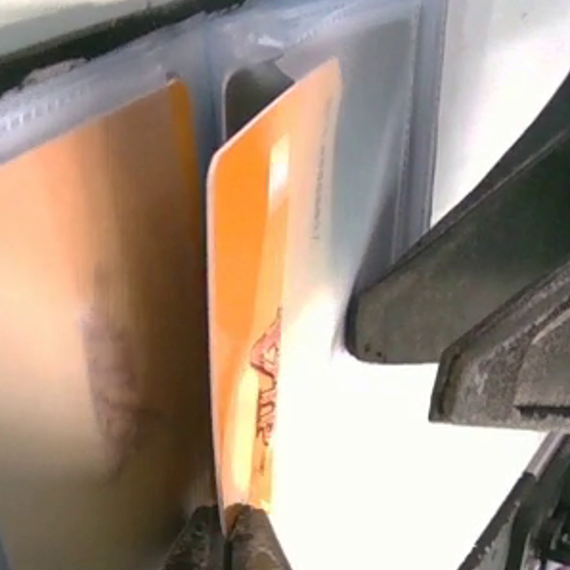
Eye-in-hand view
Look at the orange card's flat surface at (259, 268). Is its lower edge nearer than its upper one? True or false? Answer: False
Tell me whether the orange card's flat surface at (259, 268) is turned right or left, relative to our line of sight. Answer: Right
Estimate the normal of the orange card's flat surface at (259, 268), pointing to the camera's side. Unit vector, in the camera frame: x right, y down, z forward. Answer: (0.89, 0.15, -0.43)
